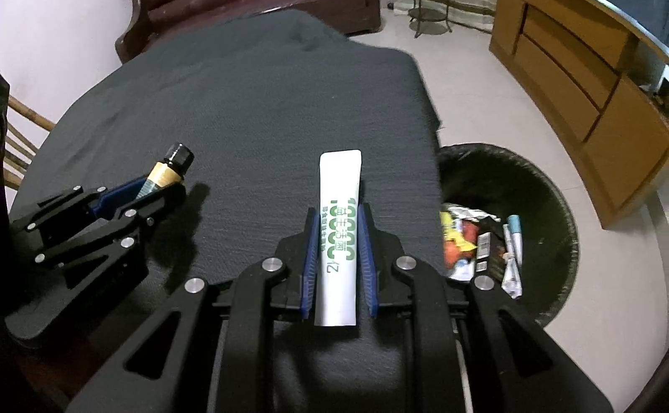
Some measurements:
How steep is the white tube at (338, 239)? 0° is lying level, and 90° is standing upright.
7°
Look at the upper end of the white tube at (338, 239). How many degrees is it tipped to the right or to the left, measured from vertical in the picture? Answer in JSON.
{"direction": "right", "degrees": 2}
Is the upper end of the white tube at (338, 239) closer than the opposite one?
No
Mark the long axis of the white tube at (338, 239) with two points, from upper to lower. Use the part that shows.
(341, 149) and (334, 327)
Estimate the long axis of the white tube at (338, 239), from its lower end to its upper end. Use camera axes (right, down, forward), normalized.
[0.04, -0.92, 0.39]
